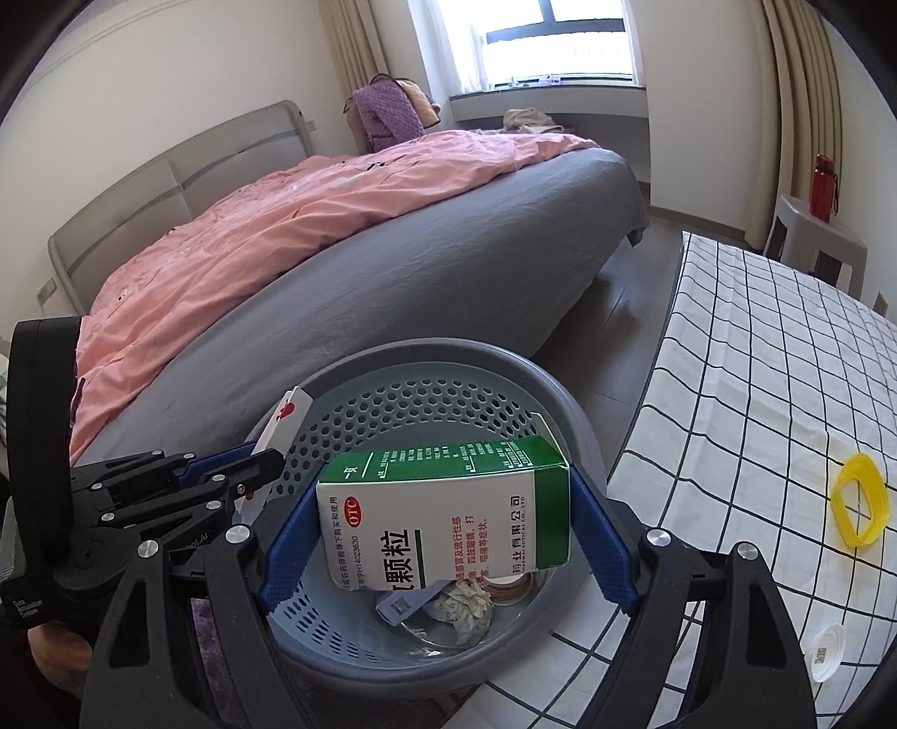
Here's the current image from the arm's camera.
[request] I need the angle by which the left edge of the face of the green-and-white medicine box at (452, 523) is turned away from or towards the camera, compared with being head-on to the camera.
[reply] 2° towards the camera
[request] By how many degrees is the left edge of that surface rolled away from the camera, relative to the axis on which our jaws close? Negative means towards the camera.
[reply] -1
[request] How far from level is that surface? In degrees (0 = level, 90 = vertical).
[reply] 37°
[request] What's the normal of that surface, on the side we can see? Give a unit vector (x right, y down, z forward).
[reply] [0.03, -0.15, -0.99]
